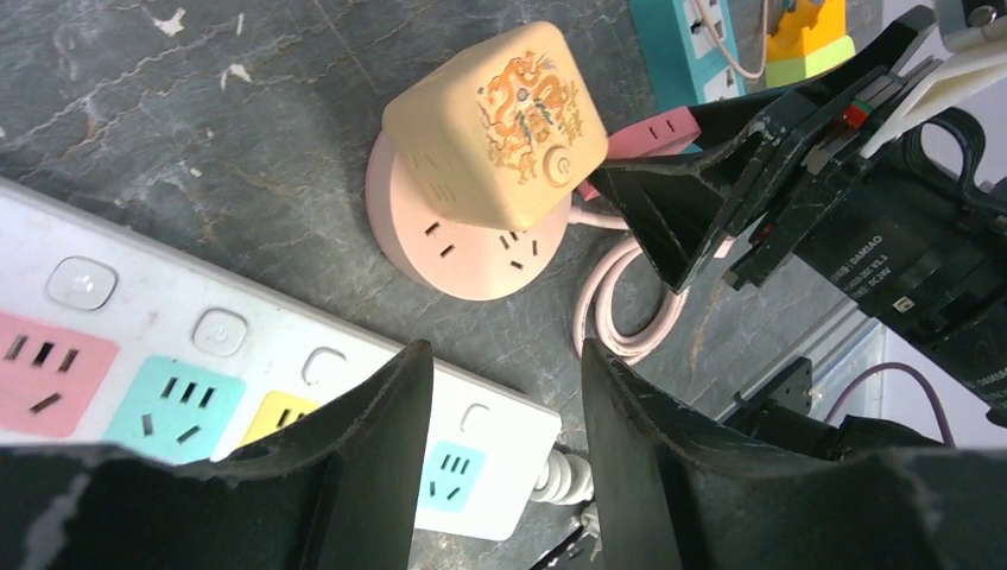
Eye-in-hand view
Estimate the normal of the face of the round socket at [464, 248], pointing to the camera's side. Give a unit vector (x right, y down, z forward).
(0.57, 0.19, -0.80)
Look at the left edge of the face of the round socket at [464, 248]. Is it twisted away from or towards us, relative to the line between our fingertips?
towards
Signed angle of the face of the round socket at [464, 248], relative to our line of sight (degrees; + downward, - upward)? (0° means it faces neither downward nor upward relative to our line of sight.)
9
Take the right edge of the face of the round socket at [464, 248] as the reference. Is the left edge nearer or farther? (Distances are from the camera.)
nearer
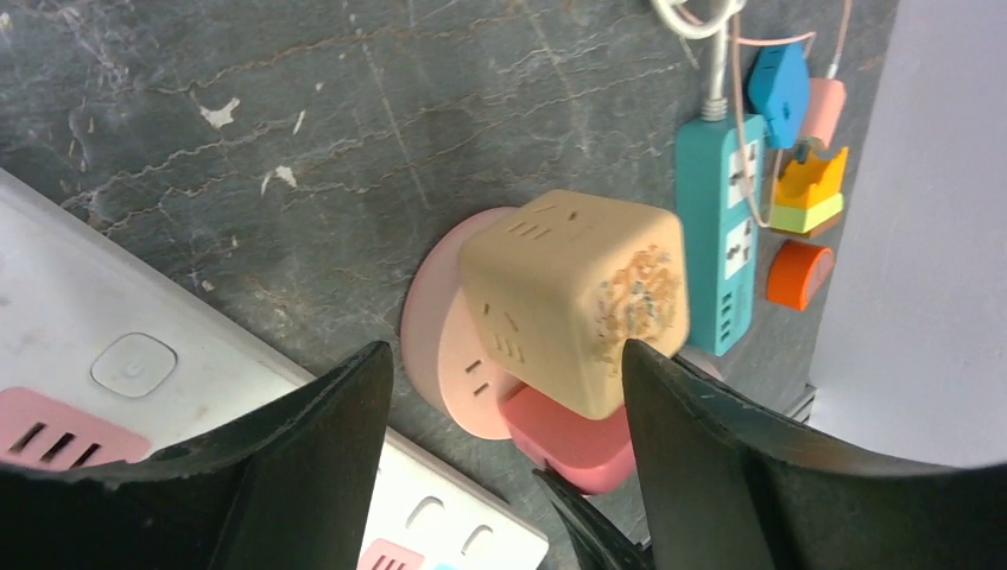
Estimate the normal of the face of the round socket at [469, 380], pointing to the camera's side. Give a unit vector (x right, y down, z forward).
(0.60, 0.28, -0.75)
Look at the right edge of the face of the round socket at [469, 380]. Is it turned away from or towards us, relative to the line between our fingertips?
away
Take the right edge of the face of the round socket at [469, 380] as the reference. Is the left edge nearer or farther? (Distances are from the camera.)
nearer
